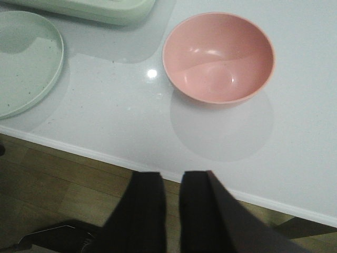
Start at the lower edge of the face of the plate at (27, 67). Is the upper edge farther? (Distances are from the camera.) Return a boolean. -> true
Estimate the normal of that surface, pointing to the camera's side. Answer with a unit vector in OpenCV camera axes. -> [-0.04, -0.38, -0.93]
